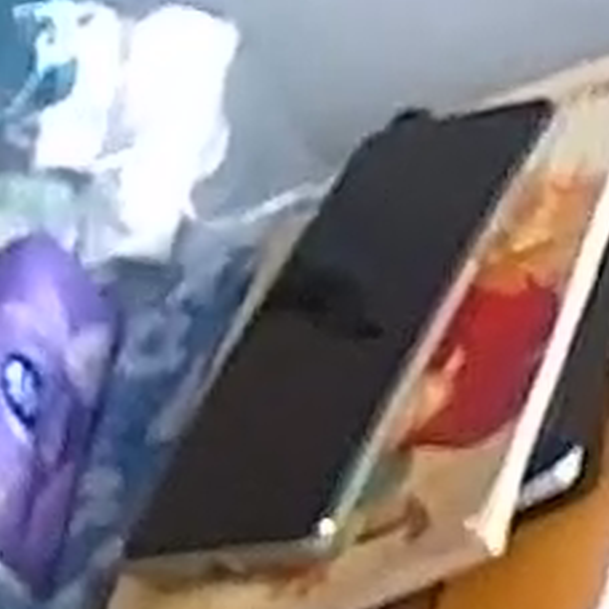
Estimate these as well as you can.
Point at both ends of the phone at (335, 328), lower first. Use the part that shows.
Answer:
(189, 599) and (498, 67)
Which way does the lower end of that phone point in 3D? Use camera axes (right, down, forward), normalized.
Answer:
(-0.42, 0.68, -0.60)
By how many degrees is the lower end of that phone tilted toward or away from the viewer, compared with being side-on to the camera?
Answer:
37 degrees toward
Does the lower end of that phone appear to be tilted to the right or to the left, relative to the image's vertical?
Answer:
left
